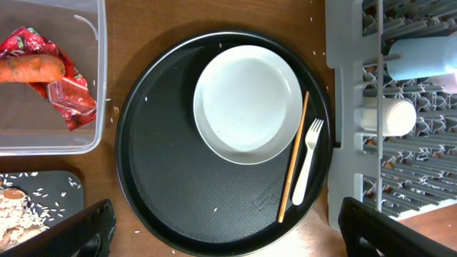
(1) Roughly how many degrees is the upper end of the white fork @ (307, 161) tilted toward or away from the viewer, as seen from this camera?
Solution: toward the viewer by 3 degrees
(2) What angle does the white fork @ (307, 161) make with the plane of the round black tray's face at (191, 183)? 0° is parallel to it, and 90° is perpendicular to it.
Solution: 0 degrees
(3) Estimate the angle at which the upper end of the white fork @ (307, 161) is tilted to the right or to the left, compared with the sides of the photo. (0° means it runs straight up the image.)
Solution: to the right by 13 degrees
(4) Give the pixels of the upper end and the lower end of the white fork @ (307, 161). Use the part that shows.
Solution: (317, 118) and (296, 205)
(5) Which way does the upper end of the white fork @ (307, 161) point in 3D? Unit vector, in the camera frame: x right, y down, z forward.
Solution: x=0.23, y=-0.97, z=0.00
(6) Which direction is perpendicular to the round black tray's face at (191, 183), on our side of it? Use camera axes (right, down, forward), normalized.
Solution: x=0.31, y=0.08, z=-0.95
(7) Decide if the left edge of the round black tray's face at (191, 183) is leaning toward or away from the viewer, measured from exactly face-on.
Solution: toward the viewer
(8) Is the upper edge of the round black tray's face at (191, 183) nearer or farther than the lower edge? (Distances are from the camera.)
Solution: nearer
